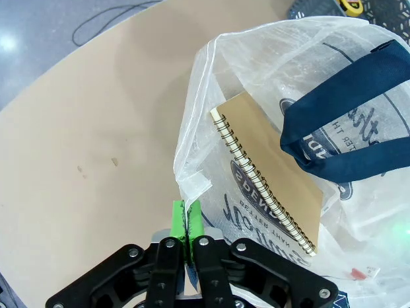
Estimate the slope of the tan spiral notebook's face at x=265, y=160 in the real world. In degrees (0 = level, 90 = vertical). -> 31°
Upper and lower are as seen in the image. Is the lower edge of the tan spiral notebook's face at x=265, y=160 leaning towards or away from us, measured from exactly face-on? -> towards us
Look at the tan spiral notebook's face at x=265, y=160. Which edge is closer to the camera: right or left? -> the left edge
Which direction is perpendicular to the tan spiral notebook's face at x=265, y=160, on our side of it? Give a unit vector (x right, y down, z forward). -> x=0.50, y=-0.25, z=-0.83
